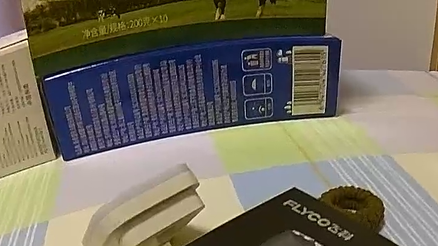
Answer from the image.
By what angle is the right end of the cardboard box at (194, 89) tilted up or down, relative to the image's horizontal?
10 degrees up
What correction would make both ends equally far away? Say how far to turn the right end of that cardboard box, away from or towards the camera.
Turn it 7 degrees towards the camera
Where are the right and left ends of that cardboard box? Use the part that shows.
(343, 75) and (49, 125)
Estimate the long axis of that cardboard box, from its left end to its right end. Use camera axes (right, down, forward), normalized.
x=0.98, y=-0.16, z=0.15
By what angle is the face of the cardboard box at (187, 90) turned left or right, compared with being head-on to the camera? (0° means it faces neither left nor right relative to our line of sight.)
8 degrees right
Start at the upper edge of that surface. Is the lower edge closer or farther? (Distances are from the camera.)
Farther
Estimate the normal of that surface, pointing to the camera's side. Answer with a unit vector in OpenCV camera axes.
x=0.20, y=0.31, z=-0.93
